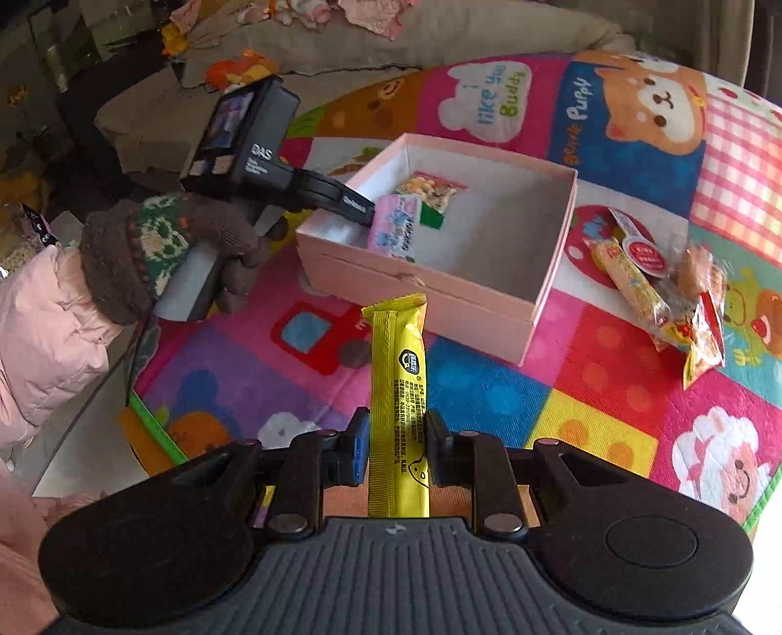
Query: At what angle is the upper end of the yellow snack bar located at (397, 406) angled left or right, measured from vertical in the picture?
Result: left by 1 deg
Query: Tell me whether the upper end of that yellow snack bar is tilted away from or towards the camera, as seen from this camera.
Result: away from the camera
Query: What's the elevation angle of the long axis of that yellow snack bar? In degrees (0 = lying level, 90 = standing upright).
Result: 7 deg
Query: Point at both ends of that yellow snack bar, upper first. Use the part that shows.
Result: (395, 293) and (399, 518)
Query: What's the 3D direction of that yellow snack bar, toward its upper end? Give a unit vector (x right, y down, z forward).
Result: (-0.01, -0.88, 0.48)
